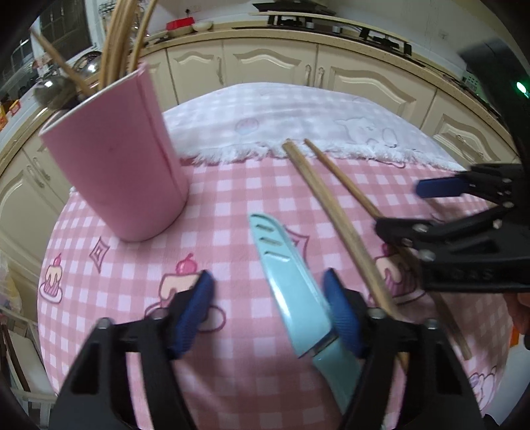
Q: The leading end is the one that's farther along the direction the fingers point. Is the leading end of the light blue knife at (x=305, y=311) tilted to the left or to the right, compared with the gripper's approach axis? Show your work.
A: Ends: upper (x=255, y=212); lower (x=356, y=406)
Axis, lower to upper (right, down, forward): (-0.38, -0.70, 0.61)
Fingers: (0.00, -0.23, 0.97)
Result: to the left
